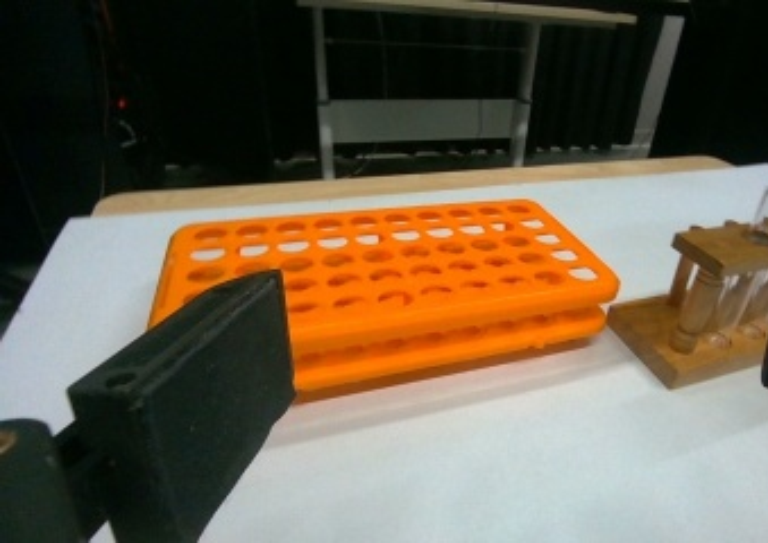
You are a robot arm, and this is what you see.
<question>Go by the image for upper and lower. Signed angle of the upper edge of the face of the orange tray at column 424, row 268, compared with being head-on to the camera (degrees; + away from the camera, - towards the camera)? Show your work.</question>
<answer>Normal (right, down, forward): x=-0.01, y=-0.84, z=-0.54
Result: 58</answer>
